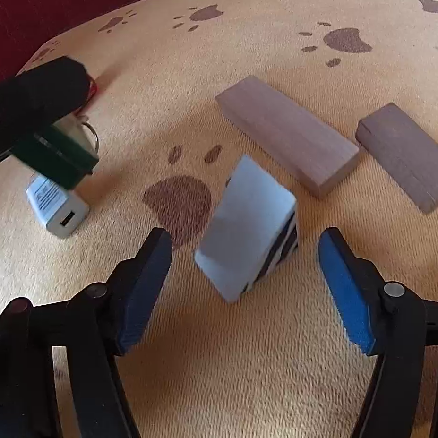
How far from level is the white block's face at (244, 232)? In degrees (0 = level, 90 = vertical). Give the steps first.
Normal (right, down, forward): (-0.68, 0.14, -0.72)
Up: (-0.27, -0.43, -0.86)
Result: 42 degrees
